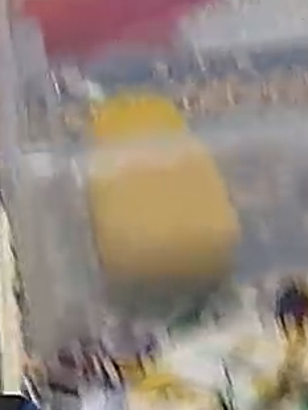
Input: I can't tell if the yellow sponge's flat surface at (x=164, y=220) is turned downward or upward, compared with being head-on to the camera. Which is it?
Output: down
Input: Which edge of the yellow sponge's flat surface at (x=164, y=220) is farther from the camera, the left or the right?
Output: right
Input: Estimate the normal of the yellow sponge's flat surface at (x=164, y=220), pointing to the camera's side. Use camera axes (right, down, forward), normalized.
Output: x=0.24, y=0.72, z=-0.65
